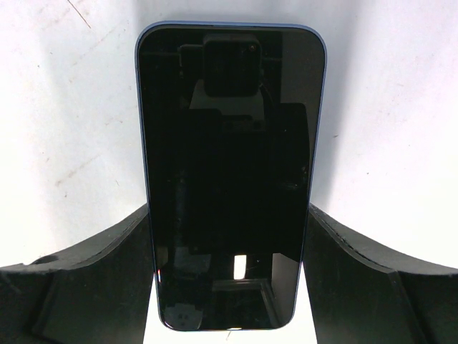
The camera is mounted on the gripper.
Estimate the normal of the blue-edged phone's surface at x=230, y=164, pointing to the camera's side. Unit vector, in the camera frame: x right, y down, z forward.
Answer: x=0.04, y=0.34, z=-0.94
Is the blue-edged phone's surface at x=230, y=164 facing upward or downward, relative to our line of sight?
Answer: Down.
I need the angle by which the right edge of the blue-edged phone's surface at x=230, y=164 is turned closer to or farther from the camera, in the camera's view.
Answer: 3 degrees farther.
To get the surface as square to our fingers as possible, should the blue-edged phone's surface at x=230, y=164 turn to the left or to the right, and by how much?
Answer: Turn it 4 degrees left.
